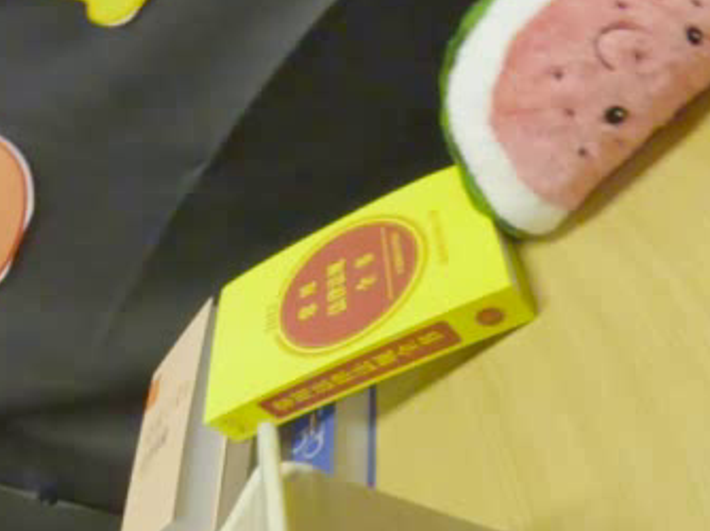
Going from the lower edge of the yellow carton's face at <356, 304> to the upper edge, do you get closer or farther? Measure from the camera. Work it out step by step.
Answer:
Normal (right, down, forward): (-0.59, -0.56, -0.58)
Result: Farther
